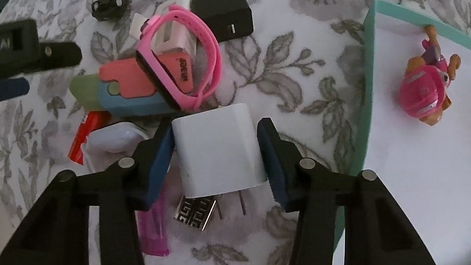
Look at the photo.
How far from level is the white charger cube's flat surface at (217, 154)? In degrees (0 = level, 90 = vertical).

7°

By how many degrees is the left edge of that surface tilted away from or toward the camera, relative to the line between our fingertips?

8° away from the camera

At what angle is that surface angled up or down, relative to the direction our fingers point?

37° up

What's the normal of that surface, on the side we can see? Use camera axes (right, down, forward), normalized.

x=-0.04, y=-0.07, z=-1.00

